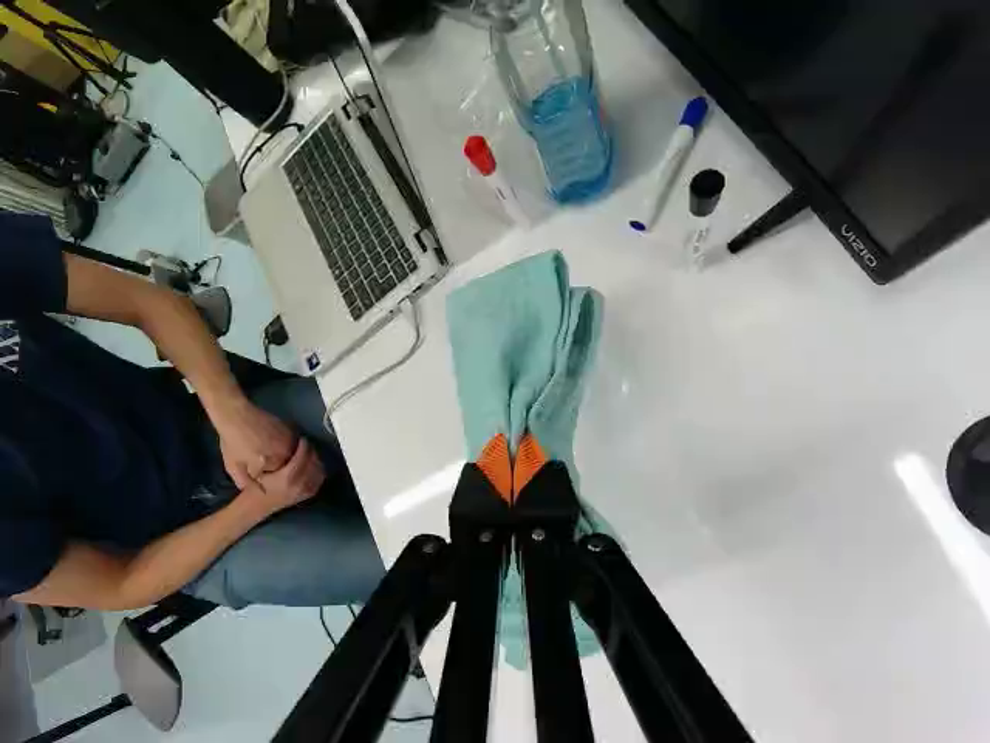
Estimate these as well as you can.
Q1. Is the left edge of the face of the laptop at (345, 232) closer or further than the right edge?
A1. Further

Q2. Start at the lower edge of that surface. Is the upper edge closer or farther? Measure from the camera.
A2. Farther

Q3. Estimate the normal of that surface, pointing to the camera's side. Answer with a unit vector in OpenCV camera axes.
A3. x=-0.39, y=-0.14, z=-0.91

